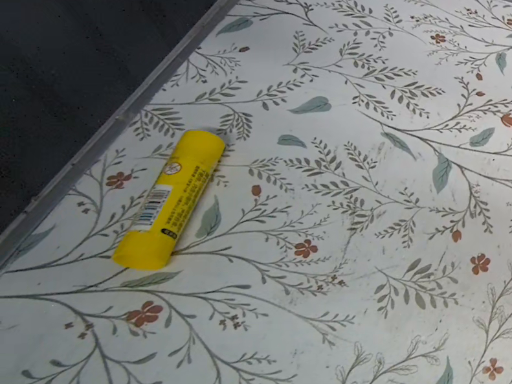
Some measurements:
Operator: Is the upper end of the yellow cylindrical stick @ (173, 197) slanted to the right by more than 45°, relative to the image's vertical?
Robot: Nope.
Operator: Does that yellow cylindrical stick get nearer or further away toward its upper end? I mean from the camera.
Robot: Further away.
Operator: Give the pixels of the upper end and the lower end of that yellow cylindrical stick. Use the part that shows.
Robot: (210, 132) and (133, 268)
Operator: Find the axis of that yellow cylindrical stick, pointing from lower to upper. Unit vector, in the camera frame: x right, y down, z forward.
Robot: x=0.30, y=-0.85, z=0.44
